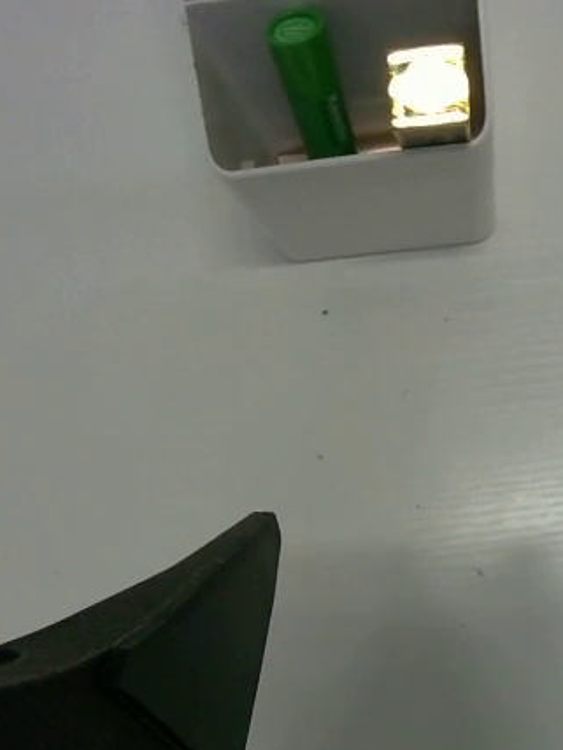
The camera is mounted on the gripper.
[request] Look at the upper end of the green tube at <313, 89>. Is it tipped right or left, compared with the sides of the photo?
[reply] Left.
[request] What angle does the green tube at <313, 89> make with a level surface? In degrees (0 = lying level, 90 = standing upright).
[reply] 69°.
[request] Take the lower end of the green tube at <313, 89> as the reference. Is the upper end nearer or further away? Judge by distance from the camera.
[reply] Nearer.
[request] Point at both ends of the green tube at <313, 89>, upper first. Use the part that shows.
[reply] <292, 11> and <332, 160>
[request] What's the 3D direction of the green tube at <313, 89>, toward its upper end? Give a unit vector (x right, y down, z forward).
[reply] x=-0.28, y=-0.59, z=-0.76
